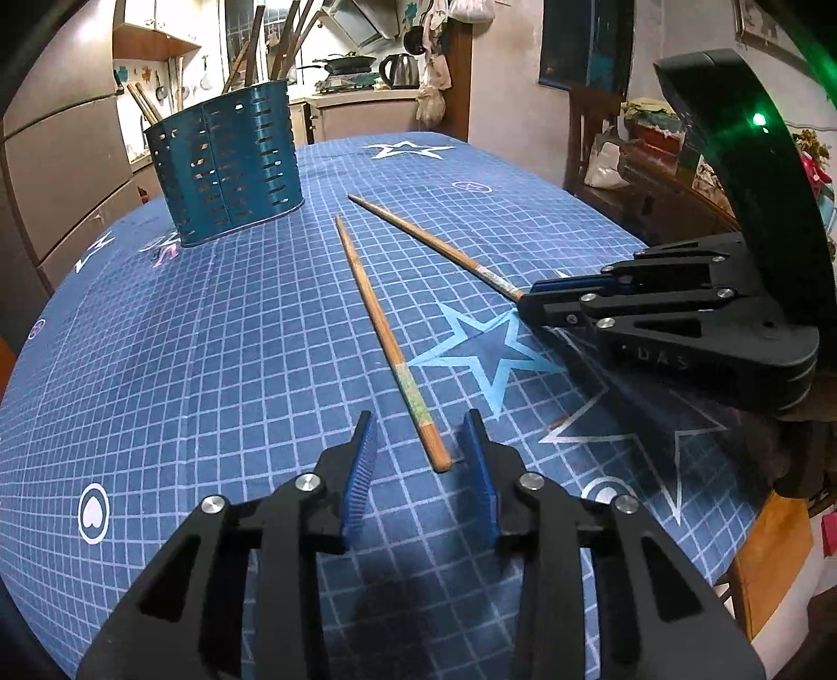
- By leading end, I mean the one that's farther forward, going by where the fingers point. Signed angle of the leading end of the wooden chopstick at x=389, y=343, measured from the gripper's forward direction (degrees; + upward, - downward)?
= 32
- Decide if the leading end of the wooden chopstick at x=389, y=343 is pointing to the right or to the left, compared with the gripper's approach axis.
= to the left
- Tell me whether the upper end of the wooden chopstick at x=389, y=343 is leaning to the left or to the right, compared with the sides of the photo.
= to the left
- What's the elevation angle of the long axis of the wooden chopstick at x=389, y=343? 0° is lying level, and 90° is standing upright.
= 0°
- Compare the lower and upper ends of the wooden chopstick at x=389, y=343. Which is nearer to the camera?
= the lower end
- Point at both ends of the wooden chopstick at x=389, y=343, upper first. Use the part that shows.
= x=335, y=215 and x=445, y=470
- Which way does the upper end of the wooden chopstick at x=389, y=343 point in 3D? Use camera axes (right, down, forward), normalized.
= [-0.35, -0.67, 0.65]
